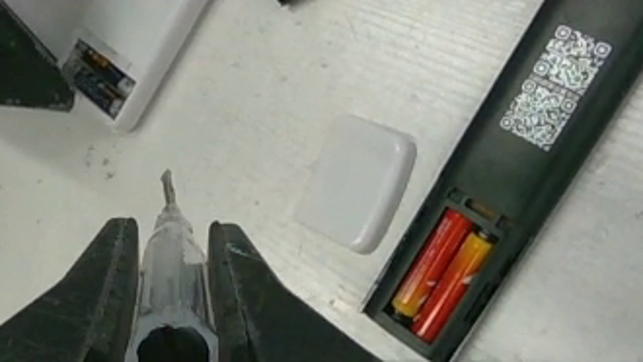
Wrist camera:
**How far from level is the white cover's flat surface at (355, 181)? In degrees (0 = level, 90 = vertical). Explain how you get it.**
Normal (right, down, forward): (-0.46, -0.11, -0.88)
Up: (-0.38, -0.06, -0.92)
Result: 6°.

